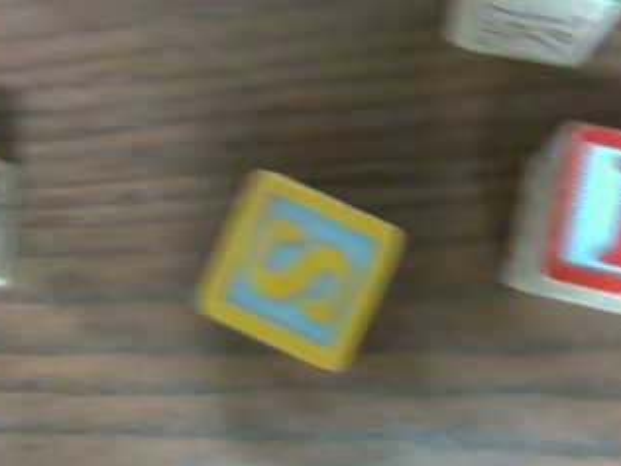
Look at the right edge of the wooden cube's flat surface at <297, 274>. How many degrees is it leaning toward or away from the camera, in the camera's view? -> Toward by 6 degrees
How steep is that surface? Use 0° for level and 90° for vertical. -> 1 degree
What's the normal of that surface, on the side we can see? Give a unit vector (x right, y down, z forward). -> [-0.08, -0.12, -0.99]
